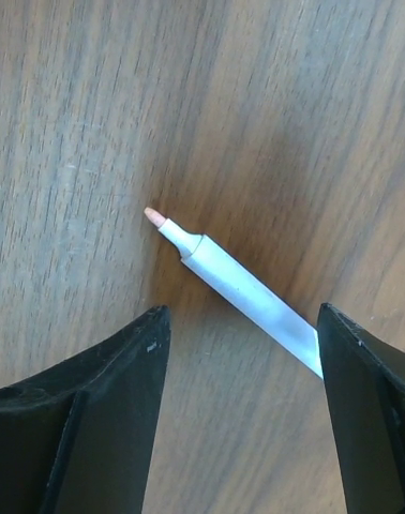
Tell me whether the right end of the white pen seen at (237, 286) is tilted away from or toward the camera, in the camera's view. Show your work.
Ends: right (331, 363); left (144, 210)
Axis, left to right (right, down, forward): [0.76, 0.62, 0.19]
Result: Away from the camera
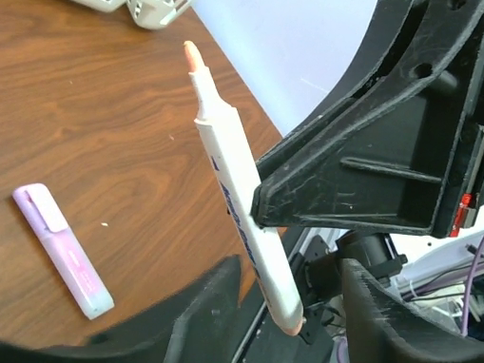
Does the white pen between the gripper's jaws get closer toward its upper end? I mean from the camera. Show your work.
Ends: upper (187, 41); lower (295, 335)
Axis, lower to upper (right, down, forward): [-0.30, -0.87, -0.40]
Result: Yes
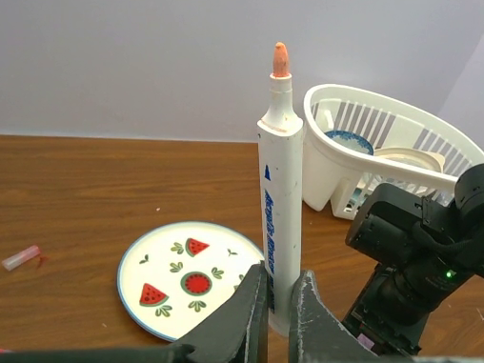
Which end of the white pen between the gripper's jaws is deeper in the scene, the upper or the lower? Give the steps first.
Ends: lower (284, 334); upper (278, 42)
Axis, upper to lower (right, down, forward): [0.07, 0.88, 0.48]
Result: The lower end
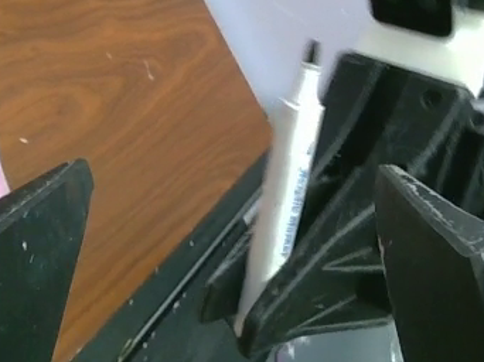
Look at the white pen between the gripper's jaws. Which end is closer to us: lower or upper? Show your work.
Ends: upper (319, 42); lower (246, 336)
Axis, lower to upper (right, down, forward): [0.20, -0.90, -0.40]
Result: The upper end
